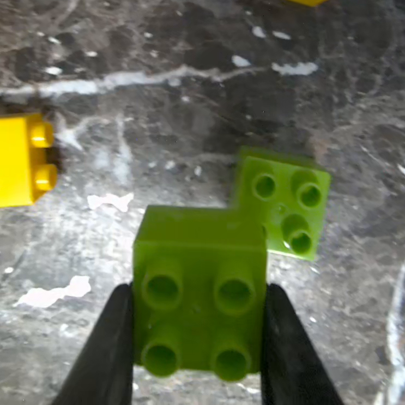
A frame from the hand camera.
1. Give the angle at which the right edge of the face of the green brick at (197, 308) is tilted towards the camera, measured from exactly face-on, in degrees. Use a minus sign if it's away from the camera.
3
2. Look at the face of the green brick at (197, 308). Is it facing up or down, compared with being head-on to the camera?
Down.
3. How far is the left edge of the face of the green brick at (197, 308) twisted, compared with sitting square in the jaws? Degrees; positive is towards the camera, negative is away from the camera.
-2
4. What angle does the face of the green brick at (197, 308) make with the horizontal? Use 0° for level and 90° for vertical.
4°.
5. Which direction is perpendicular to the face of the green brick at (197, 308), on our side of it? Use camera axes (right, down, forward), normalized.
x=-0.02, y=0.29, z=-0.96
